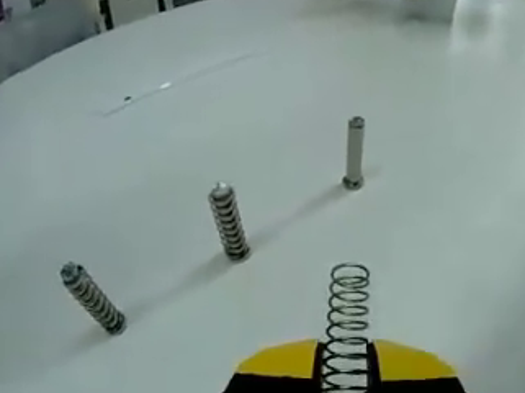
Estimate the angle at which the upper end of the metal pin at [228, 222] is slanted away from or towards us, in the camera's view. 45 deg towards
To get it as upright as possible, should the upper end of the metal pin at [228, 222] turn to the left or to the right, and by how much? turn it 1 deg left
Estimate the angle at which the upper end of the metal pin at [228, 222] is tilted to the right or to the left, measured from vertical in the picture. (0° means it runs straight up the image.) 15 deg left
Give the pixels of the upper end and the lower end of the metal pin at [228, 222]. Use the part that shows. [218, 184] and [239, 260]
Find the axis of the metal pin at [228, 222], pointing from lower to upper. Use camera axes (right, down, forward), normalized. [-0.12, -0.74, -0.66]
